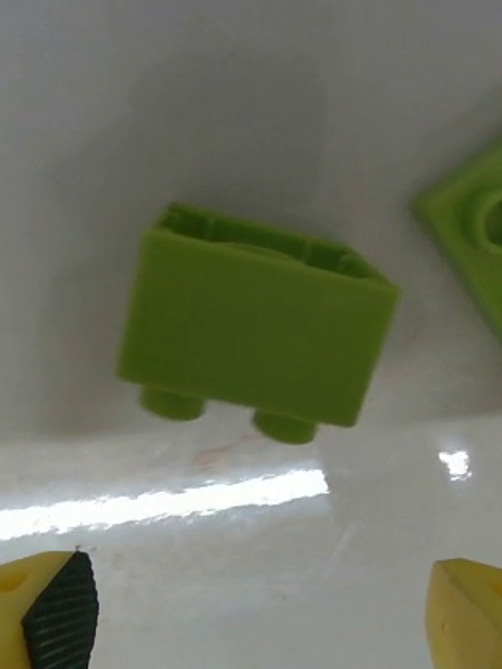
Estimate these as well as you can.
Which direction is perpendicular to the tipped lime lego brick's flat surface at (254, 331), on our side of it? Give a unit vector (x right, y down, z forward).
x=0.03, y=0.31, z=-0.95
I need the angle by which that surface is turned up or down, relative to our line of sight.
18° down
